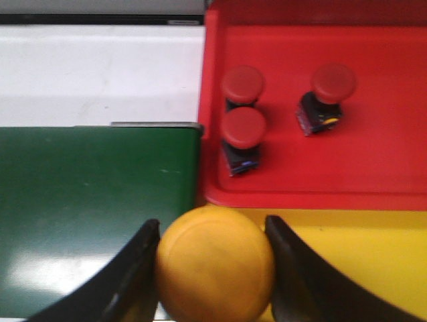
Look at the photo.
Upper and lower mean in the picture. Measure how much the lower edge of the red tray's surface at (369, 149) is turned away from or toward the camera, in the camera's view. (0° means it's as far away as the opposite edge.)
26° toward
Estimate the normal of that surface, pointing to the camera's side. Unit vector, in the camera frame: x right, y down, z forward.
(-0.02, -0.38, -0.93)
